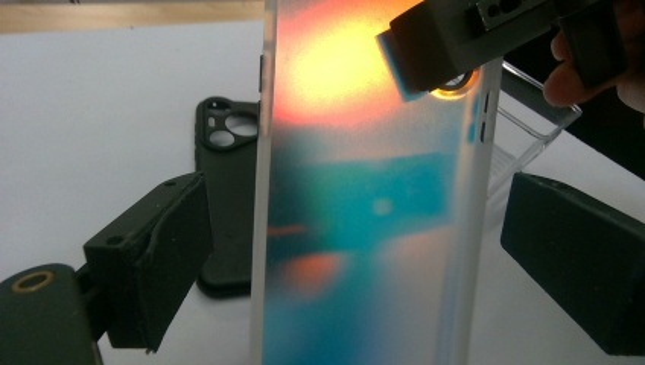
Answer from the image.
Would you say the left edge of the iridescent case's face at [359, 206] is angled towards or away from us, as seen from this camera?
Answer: towards
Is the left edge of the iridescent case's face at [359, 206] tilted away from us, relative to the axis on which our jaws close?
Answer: no
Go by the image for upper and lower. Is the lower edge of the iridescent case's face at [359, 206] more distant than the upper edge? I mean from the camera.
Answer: yes
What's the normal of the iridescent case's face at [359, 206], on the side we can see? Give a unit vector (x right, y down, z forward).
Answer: (0.18, 0.15, -0.97)
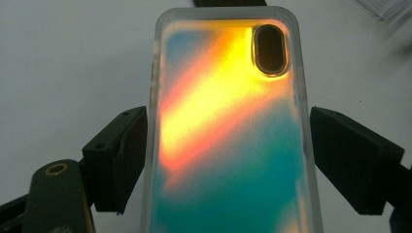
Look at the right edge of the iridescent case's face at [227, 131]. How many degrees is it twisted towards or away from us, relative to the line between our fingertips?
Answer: 2° towards
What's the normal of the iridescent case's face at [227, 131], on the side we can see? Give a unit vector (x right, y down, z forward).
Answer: (-0.03, -0.24, -0.97)
